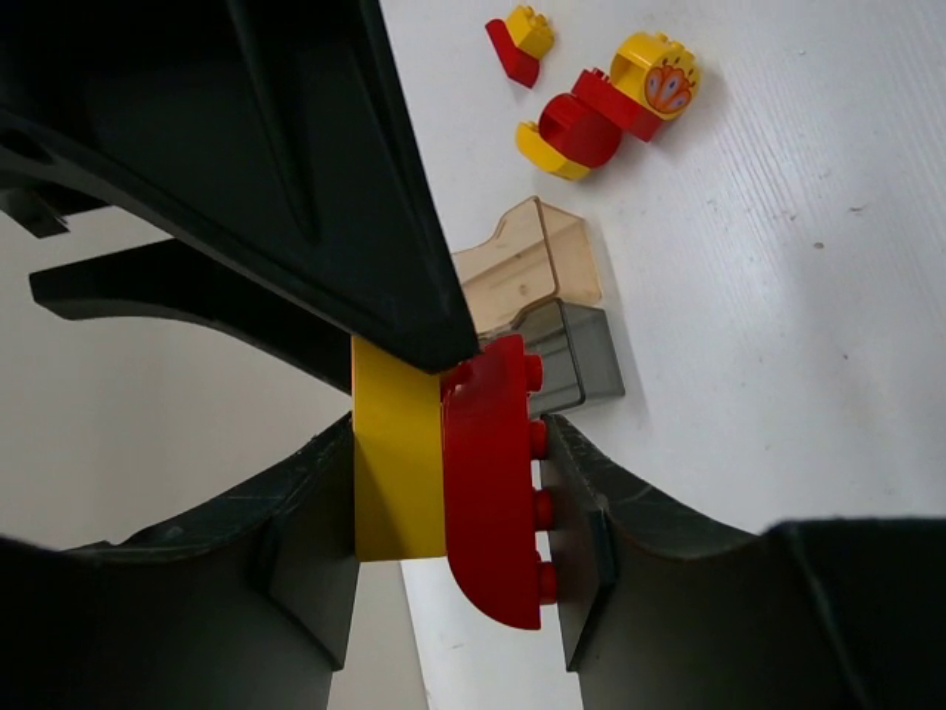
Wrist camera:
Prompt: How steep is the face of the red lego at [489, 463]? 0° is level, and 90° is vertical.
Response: 46°

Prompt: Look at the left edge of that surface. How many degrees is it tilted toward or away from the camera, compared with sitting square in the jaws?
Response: 0°

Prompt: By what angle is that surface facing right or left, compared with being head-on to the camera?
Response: Right by 1°

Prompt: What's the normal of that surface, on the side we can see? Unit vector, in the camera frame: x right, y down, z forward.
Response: [-0.01, -0.26, -0.97]

